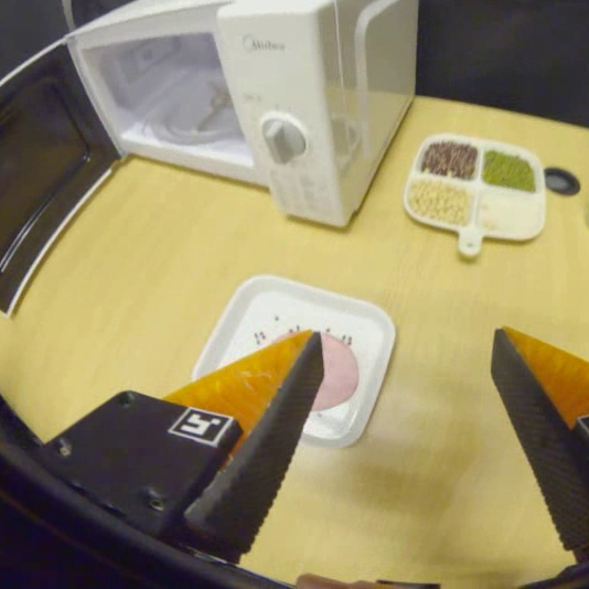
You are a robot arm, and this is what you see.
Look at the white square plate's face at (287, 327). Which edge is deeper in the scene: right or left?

The left edge.

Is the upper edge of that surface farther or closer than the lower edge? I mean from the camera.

Farther.

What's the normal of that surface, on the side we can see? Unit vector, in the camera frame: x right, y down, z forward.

[-0.23, -0.44, -0.87]

